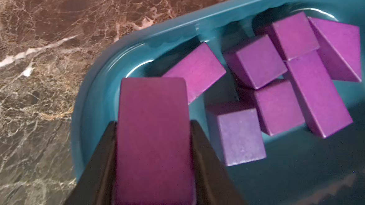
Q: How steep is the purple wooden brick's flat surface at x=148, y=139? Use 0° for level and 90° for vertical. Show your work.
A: Normal (right, down, forward): (0.16, 0.00, -0.99)
Up: (0.16, 0.15, -0.97)
Result: 9°.
